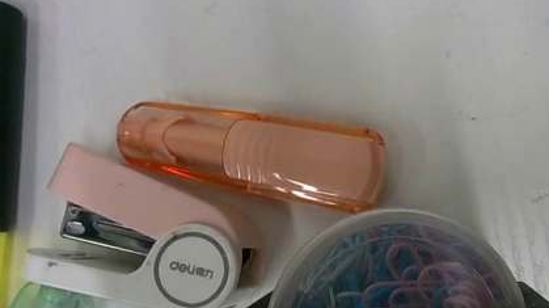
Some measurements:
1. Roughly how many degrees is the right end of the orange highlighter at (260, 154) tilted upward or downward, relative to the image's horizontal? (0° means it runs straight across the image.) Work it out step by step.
Ends: right (385, 175); left (116, 131)
Result: 9° down.
